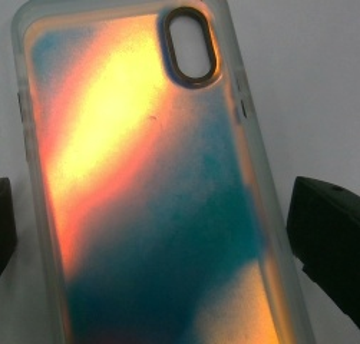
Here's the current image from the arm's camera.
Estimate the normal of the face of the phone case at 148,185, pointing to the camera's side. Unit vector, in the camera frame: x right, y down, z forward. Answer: x=0.25, y=-0.18, z=-0.95
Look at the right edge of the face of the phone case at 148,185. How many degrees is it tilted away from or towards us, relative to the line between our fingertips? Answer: away by 4°
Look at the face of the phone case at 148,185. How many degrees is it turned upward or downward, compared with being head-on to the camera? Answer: up by 8°
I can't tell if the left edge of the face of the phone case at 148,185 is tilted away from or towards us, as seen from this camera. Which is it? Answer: towards
